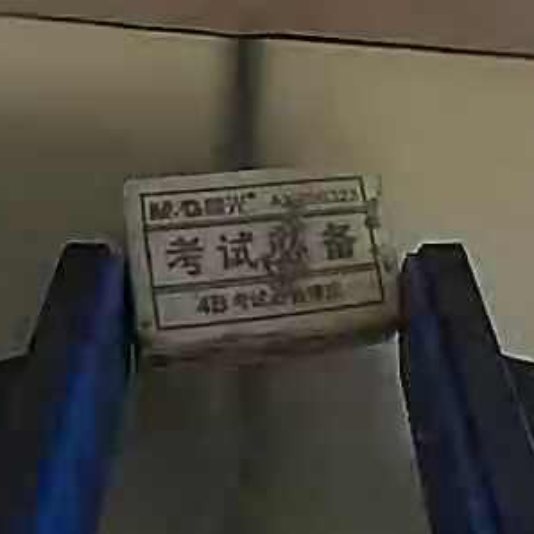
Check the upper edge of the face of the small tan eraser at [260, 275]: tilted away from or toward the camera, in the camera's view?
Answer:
away from the camera
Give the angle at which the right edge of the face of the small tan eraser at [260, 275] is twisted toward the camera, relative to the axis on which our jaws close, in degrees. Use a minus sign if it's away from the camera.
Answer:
-2
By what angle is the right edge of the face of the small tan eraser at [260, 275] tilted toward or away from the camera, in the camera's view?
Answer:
3° away from the camera
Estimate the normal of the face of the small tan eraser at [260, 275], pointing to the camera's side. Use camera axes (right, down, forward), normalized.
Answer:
[0.06, -0.20, -0.98]
